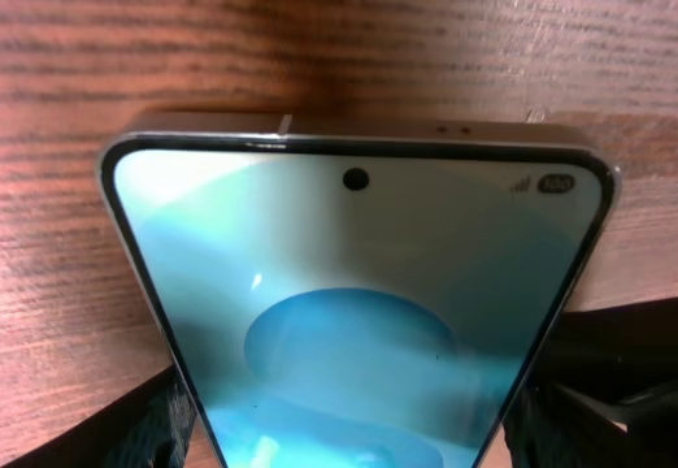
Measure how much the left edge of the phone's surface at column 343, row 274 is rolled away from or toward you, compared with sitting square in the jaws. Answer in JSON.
{"direction": "away", "degrees": 1}
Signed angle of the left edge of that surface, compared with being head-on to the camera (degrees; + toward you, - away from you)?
-3
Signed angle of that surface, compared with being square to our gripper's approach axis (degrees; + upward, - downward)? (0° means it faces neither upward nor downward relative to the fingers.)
-12
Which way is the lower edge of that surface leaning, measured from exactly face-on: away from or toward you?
Away
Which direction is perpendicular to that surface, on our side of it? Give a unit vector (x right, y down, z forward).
[-0.05, 0.62, -0.79]
